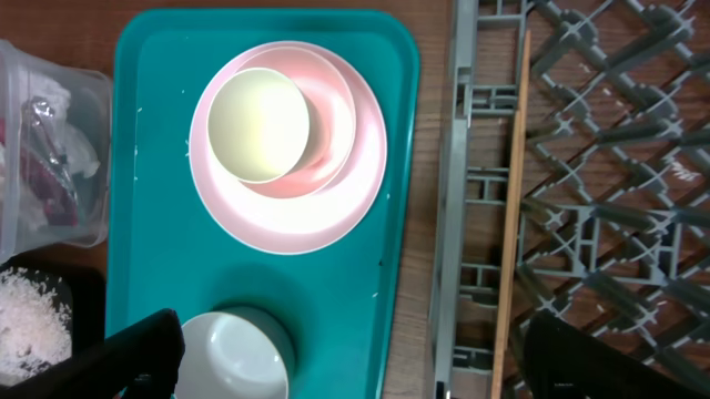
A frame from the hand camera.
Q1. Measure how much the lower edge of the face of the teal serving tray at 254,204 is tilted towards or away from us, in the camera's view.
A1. away by 6 deg

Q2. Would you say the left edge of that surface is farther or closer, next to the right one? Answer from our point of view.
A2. farther

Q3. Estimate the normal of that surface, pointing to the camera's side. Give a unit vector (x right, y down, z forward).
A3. [-0.22, 0.07, -0.97]

